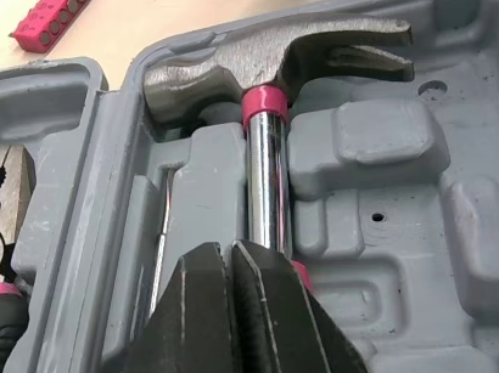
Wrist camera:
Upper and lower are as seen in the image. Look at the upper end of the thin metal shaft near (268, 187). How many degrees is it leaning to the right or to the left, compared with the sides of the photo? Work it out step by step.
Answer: Ends: upper (265, 111); lower (271, 259)
Result: Left by 2 degrees
